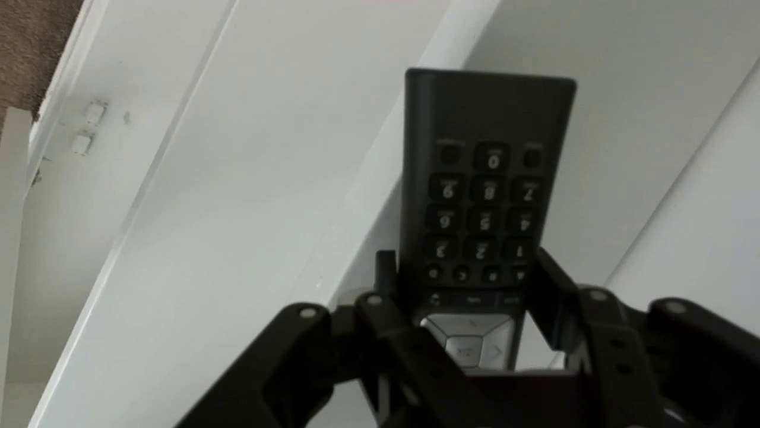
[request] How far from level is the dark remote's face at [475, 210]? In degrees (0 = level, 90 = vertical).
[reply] 28°
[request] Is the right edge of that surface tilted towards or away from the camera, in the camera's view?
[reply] Away from the camera
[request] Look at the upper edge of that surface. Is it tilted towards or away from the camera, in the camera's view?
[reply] Towards the camera
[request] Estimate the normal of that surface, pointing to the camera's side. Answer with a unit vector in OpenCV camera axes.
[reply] x=0.09, y=0.31, z=-0.95
